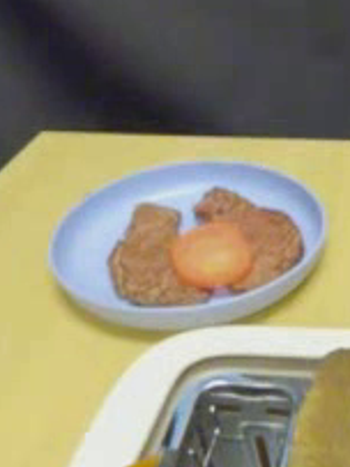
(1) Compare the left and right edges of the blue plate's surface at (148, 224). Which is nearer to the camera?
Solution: right
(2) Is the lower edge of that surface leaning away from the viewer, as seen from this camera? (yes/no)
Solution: no
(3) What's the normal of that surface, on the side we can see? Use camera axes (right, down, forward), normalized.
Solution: x=-0.15, y=-0.79, z=-0.59
